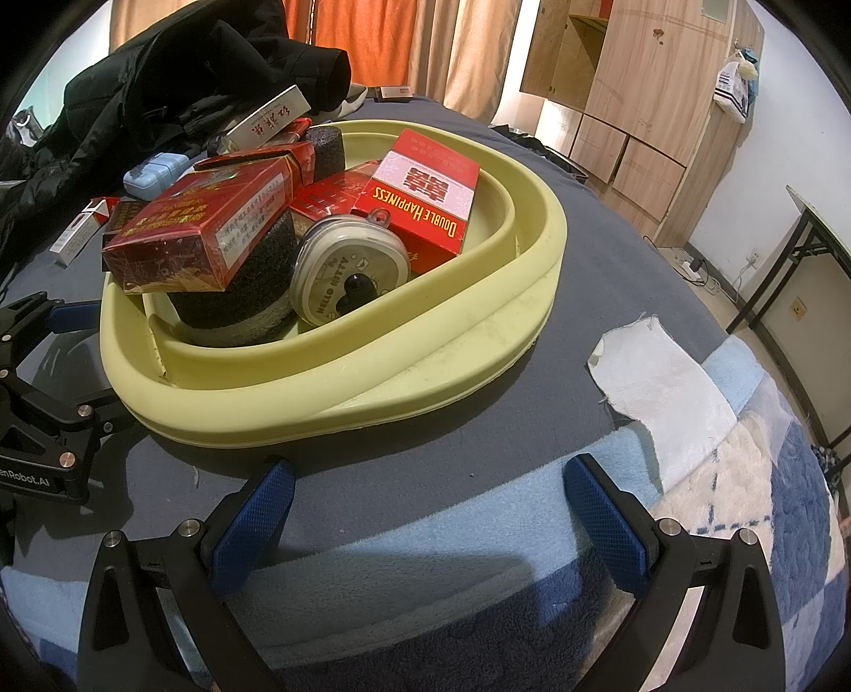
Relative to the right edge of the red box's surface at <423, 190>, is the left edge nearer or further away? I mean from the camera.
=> nearer
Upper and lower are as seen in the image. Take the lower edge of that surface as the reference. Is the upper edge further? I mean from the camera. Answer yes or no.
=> yes
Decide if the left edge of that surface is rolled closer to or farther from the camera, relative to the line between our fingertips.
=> closer
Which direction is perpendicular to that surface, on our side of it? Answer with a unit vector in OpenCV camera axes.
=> x=0.43, y=-0.38, z=-0.82
